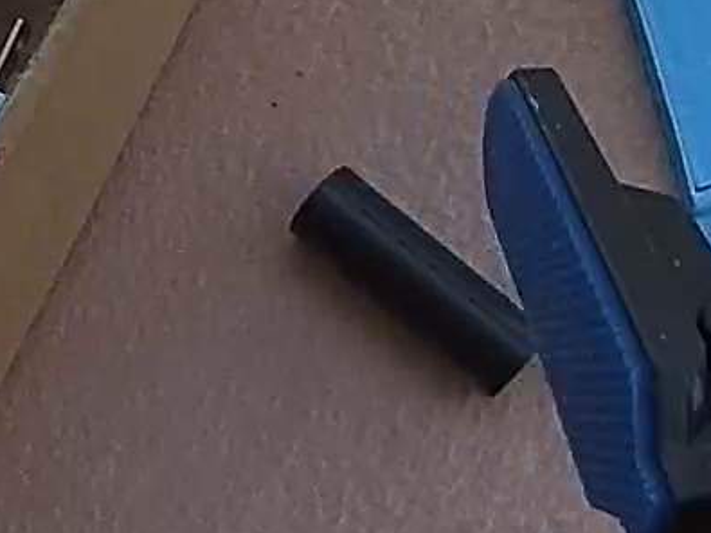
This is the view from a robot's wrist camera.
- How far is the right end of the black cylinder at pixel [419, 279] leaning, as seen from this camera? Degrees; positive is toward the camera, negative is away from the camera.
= 4
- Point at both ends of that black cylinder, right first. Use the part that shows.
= [523, 367] and [316, 189]
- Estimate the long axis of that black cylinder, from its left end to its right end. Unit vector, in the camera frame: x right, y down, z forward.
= [0.73, 0.67, -0.12]
